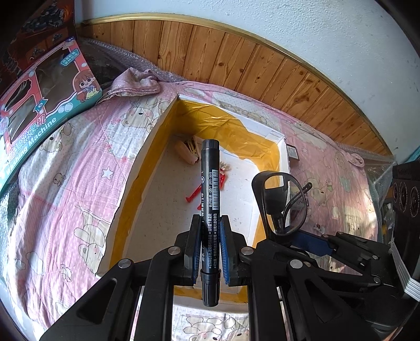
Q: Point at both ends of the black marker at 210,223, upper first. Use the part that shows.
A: 209,139 and 211,306
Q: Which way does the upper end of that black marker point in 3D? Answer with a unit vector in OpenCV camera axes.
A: [-0.01, -0.98, 0.20]
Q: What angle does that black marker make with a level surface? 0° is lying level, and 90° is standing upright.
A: 16°.
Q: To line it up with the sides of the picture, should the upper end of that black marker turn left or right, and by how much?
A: Turn it 1° right.
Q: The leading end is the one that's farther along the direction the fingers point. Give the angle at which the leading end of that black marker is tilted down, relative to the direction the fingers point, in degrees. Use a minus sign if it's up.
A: -65
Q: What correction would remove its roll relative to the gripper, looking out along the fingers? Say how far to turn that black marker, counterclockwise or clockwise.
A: Turn it 1° clockwise.
